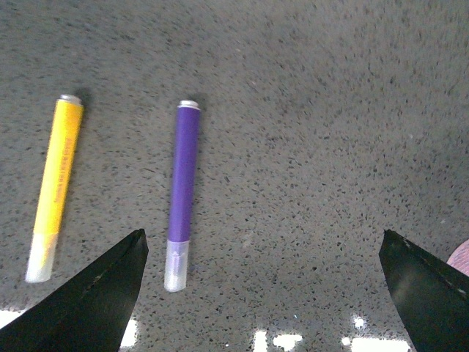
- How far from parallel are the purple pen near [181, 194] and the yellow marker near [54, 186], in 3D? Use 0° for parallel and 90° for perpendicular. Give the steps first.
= Ends: upper [188, 100]; lower [175, 291]
Axis, lower to upper (right, down, forward): [0.07, -1.00, 0.01]
Other ends: upper [71, 95]; lower [36, 282]
Other axis, lower to upper: [0.21, -0.98, -0.03]
Result: 9°
